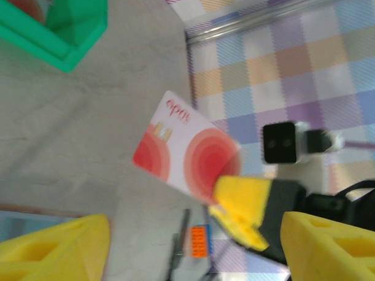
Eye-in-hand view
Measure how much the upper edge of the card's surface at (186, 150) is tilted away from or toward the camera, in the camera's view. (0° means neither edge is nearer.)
3 degrees away
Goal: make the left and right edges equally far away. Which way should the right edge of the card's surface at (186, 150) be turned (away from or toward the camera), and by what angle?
turn it 34 degrees toward the camera
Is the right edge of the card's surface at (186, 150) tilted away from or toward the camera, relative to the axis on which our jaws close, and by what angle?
35 degrees away
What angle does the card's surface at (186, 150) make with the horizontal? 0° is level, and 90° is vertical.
34 degrees
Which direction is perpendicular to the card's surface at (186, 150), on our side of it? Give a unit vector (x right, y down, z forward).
x=0.56, y=-0.08, z=-0.83
